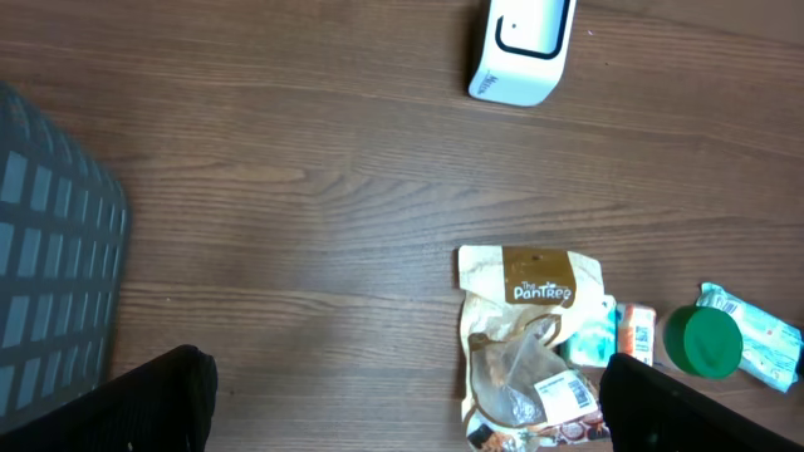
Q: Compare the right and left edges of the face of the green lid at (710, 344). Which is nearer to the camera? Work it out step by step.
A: Normal (right, down, forward): (0.16, -0.14, -0.98)
Result: The left edge.
